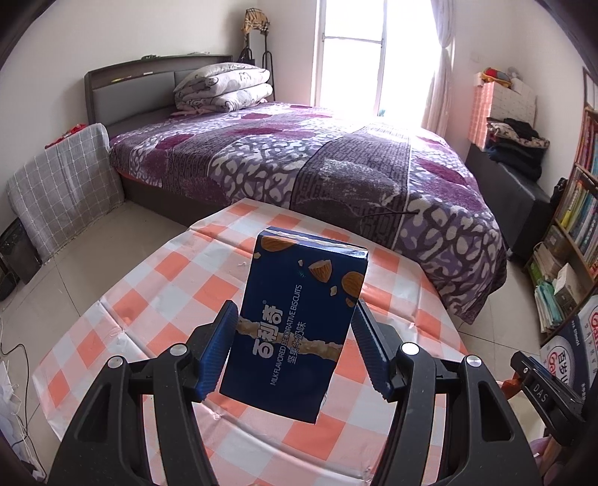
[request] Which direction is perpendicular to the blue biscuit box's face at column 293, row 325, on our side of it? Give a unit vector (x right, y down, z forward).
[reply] [-0.11, -0.12, -0.99]
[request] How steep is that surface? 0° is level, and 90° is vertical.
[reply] 42 degrees.
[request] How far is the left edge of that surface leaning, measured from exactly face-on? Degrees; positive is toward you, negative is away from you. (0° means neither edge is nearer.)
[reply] -8
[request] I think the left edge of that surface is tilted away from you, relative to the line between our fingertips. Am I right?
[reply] Yep.
